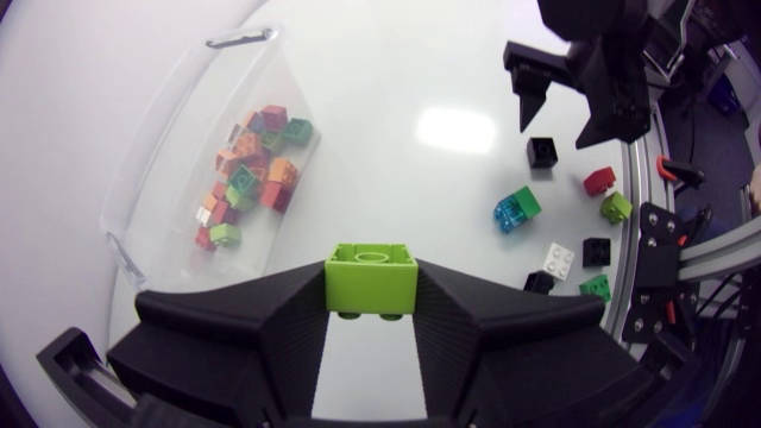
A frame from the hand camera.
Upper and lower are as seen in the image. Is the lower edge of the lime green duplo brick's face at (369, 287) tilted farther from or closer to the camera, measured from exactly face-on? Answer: farther
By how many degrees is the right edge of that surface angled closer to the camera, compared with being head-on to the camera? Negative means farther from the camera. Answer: 3
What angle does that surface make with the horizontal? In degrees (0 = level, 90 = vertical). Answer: 25 degrees
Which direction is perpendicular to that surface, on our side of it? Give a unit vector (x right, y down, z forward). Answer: [0.00, 0.11, -0.99]
